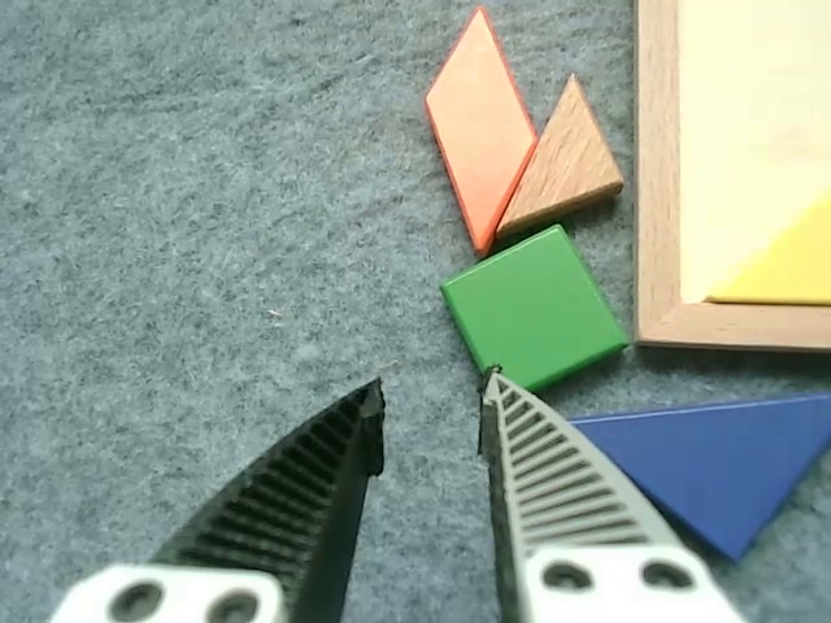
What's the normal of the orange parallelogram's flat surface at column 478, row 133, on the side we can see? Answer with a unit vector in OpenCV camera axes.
(-0.21, -0.22, -0.95)
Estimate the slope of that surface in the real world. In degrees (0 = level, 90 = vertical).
0°
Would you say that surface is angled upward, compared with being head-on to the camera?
yes
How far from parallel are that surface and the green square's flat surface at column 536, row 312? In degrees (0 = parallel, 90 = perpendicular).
1°
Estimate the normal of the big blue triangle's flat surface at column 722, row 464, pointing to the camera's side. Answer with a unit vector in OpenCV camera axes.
(-0.22, -0.22, -0.95)
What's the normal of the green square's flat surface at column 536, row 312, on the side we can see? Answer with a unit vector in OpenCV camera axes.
(-0.20, -0.22, -0.95)
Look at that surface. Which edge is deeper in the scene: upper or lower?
the upper edge
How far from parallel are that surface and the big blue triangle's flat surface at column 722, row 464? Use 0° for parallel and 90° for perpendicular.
1°
